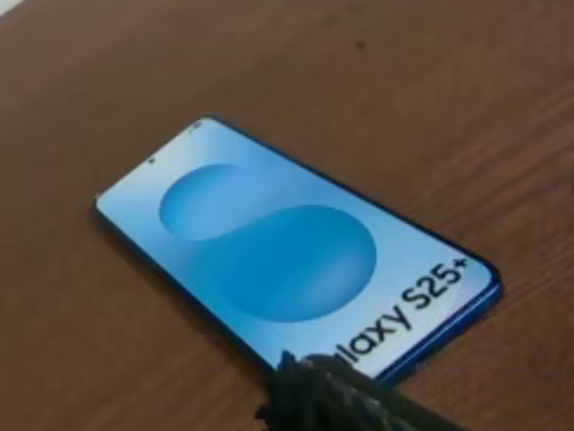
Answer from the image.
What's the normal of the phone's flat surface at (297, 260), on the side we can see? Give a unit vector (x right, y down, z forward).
x=-0.29, y=-0.65, z=-0.70
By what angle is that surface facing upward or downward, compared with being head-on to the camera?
Upward by 40 degrees
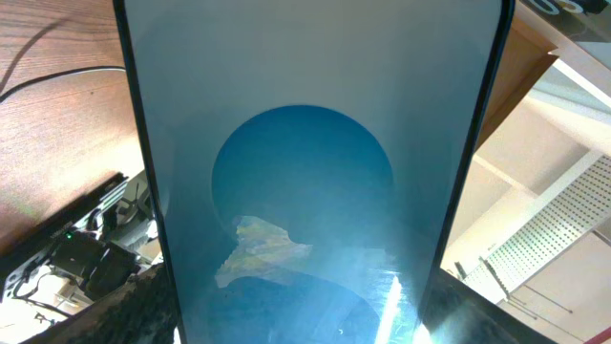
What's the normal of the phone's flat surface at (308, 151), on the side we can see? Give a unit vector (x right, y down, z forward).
x=-0.03, y=0.39, z=-0.92
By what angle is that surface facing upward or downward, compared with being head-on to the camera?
Downward by 19 degrees
